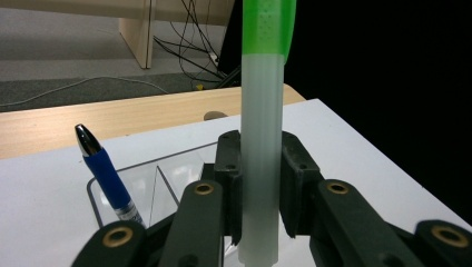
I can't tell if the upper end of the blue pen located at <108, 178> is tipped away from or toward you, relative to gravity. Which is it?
Away from me.

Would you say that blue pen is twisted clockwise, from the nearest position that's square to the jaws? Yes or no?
No.

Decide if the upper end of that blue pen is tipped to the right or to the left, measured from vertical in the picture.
To the left.

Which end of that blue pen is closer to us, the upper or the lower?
The upper end.

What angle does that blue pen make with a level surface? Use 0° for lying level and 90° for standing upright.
61 degrees.

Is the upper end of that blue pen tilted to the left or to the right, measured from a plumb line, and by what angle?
To the left by 20 degrees.

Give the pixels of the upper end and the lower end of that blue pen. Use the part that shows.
<78, 125> and <137, 229>

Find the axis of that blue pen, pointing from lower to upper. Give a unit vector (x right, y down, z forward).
x=-0.17, y=-0.86, z=-0.49

